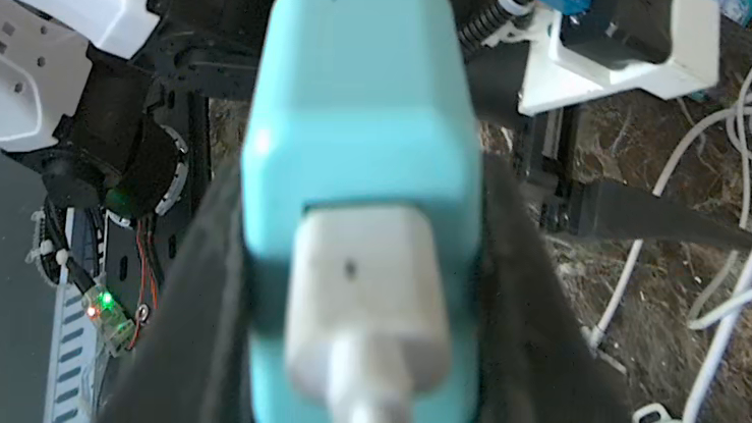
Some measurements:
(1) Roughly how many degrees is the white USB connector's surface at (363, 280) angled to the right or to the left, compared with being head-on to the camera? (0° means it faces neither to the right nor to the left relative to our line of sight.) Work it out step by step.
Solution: Normal (right, down, forward): [-0.02, -0.70, -0.71]
Result: Left by 2°.
